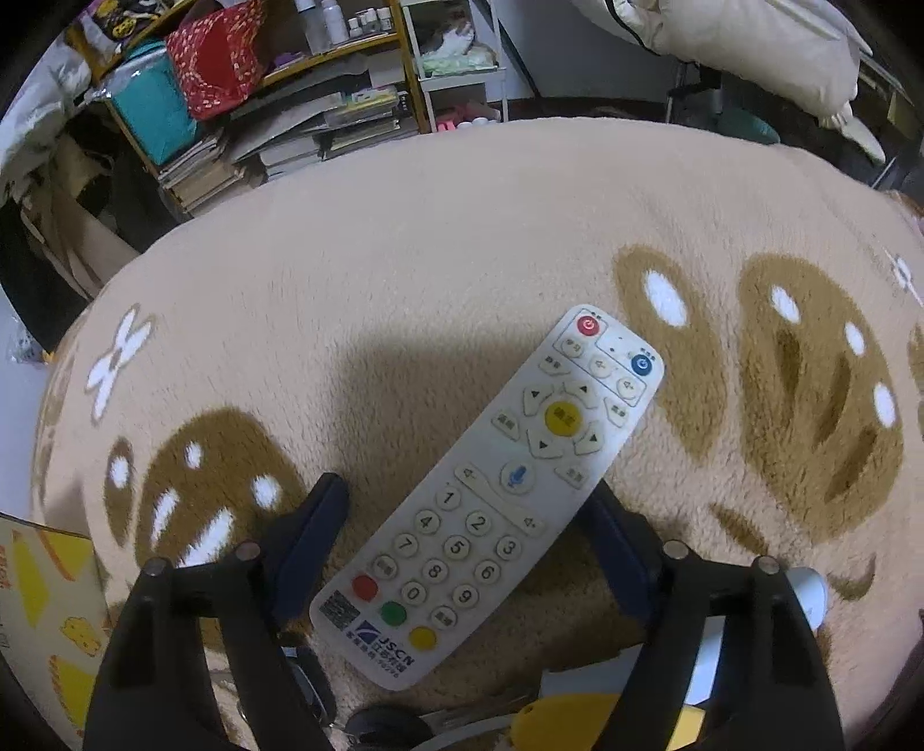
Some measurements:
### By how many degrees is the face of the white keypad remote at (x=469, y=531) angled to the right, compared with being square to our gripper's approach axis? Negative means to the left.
-6

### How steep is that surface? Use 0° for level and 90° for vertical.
4 degrees.

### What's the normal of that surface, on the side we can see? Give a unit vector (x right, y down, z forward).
(-0.08, -0.38, -0.92)

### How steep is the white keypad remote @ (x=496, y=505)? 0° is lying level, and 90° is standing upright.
2 degrees.

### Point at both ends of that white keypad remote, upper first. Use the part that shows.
(x=635, y=334) and (x=338, y=654)

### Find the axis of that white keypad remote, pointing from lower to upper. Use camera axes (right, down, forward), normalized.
(0.68, -0.70, 0.22)

